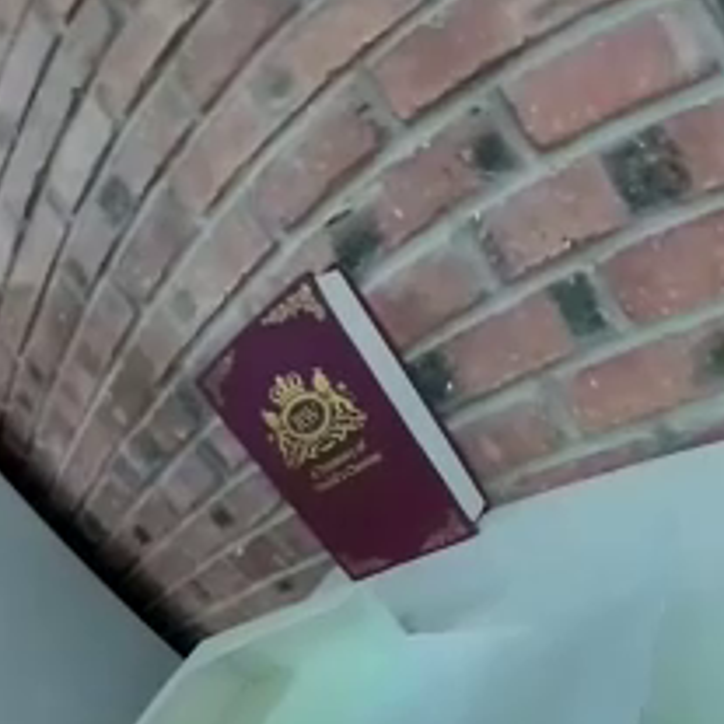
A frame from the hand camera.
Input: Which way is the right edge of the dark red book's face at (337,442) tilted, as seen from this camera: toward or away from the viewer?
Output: toward
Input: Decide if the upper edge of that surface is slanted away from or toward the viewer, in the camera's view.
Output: toward
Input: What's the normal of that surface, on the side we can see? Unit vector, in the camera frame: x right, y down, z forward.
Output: [-0.50, 0.31, -0.80]
